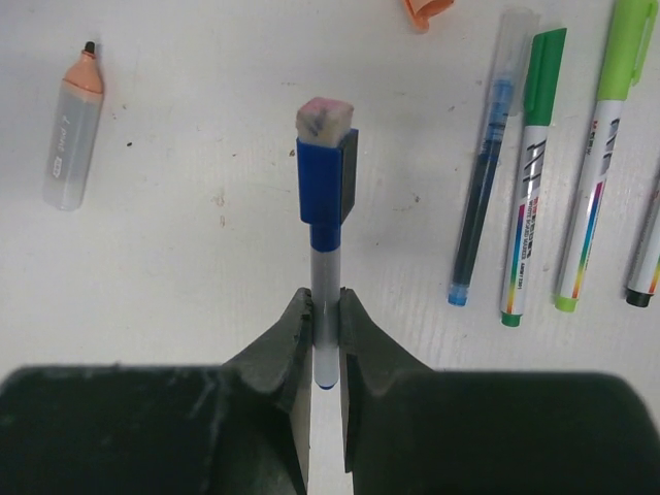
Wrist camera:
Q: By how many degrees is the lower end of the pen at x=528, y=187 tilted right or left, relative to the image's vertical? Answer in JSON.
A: {"direction": "left", "degrees": 8}
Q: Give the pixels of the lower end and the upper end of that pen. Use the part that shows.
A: x=509, y=326 and x=549, y=29
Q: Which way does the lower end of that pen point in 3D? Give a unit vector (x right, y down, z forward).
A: (-0.02, 0.97, 0.23)
